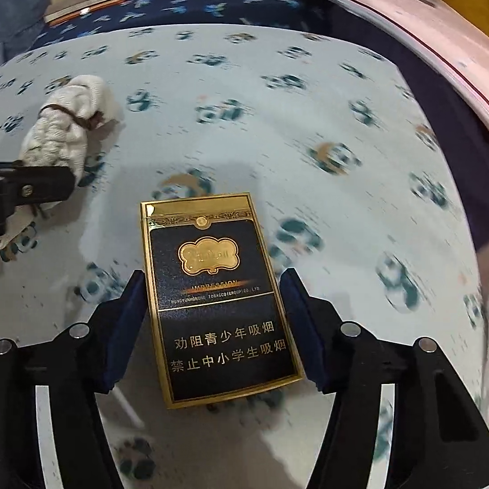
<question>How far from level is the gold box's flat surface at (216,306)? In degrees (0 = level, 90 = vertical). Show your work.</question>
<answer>Normal (right, down, forward): x=0.18, y=-0.41, z=-0.90
Up: x=0.04, y=-0.43, z=-0.90
Result: 8 degrees</answer>
